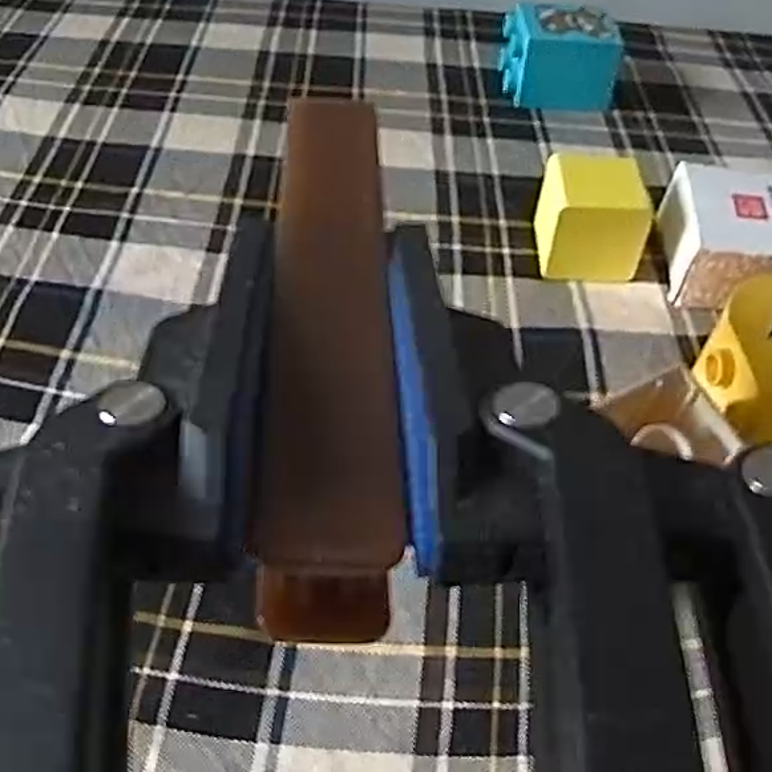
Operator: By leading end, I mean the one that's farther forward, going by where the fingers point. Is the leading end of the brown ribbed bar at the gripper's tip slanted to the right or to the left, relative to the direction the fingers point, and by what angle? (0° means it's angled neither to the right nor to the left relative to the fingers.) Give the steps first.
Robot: Ends: upper (330, 99); lower (327, 641)
Axis, lower to upper (right, down, forward): x=-0.05, y=-0.83, z=0.56
Fingers: x=-0.07, y=-0.63, z=0.77
Result: 1° right
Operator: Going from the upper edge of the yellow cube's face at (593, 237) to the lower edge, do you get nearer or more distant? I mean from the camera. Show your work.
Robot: Normal (right, down, forward): x=-0.05, y=0.74, z=-0.67
Result: more distant
